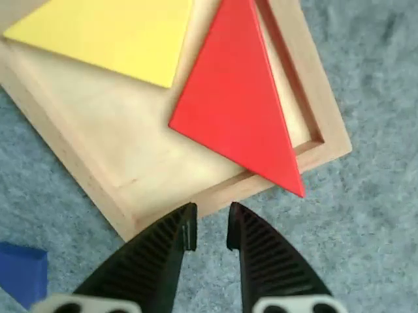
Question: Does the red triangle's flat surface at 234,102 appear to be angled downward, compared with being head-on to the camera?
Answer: Yes

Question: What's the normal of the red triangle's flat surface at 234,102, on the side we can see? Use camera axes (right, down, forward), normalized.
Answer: [-0.08, 0.36, -0.93]

